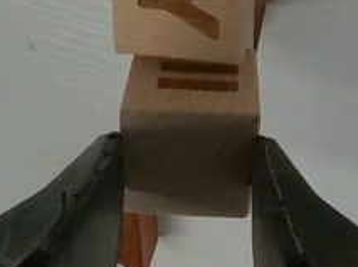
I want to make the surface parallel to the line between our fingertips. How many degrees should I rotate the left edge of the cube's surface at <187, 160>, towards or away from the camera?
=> turn it 1 degree towards the camera
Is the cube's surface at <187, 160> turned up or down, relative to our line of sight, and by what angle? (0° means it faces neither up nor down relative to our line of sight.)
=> 36 degrees down
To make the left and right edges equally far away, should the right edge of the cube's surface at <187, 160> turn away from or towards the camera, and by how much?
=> turn it 4 degrees away from the camera
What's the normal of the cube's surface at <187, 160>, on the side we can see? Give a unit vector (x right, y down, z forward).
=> [-0.06, 0.55, -0.83]
